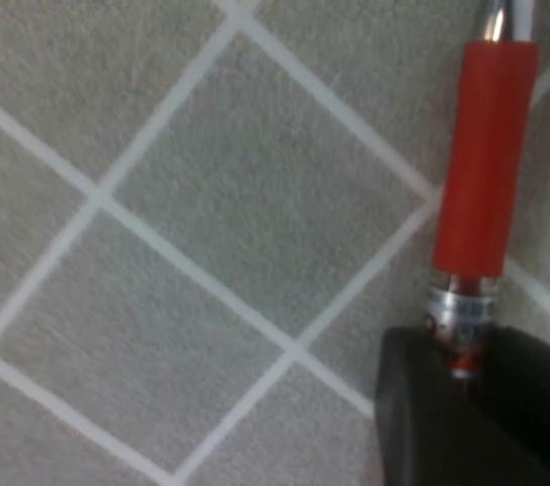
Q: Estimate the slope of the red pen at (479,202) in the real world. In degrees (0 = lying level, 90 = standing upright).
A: 7°
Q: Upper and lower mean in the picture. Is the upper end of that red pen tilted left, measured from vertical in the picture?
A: no
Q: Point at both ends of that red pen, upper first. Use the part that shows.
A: (512,0) and (448,390)
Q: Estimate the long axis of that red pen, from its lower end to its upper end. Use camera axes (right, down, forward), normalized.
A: [0.11, -0.98, -0.15]
